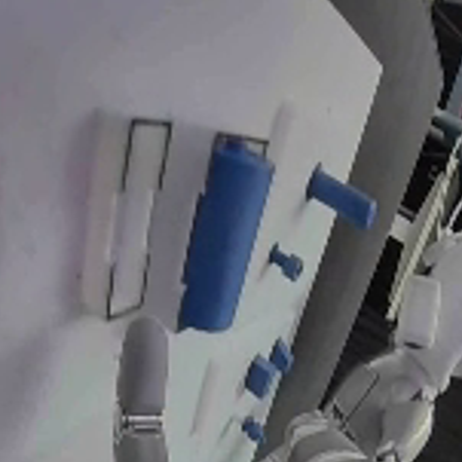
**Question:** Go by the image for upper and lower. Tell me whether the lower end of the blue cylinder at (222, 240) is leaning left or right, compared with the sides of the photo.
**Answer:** Left.

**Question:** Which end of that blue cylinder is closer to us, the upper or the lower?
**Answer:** Upper.

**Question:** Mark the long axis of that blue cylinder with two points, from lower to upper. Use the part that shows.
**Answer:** (200, 335) and (245, 144)

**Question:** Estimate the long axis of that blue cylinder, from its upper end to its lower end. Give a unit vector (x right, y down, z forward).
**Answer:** [-0.27, 0.91, 0.31]

